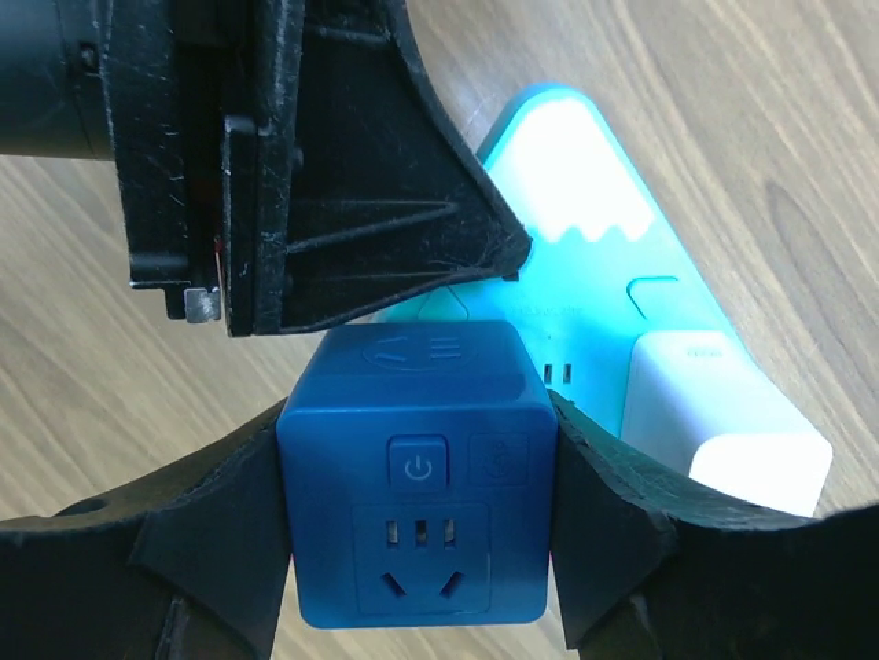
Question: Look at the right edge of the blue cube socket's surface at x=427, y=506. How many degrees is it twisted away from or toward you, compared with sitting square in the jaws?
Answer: away from me by 2°

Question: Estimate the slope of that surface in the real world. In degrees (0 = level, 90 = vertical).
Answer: 4°

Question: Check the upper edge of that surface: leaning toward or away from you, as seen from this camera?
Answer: toward me

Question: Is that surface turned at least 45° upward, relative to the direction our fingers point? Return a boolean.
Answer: false

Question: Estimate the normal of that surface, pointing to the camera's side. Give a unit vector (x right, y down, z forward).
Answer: x=0.02, y=0.22, z=-0.98

